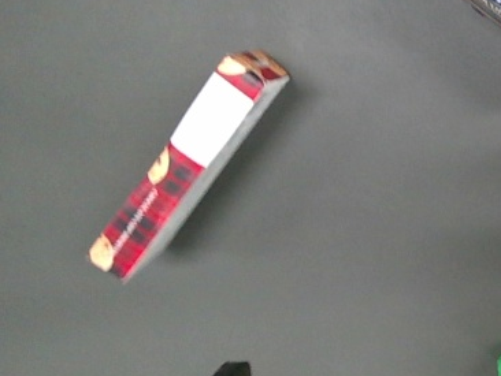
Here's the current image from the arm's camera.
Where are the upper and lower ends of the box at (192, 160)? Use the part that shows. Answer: (265, 55) and (111, 274)
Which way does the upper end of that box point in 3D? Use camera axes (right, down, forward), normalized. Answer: (0.53, -0.76, -0.39)
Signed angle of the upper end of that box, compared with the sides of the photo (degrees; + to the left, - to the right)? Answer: -35
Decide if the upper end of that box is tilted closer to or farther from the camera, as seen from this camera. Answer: closer
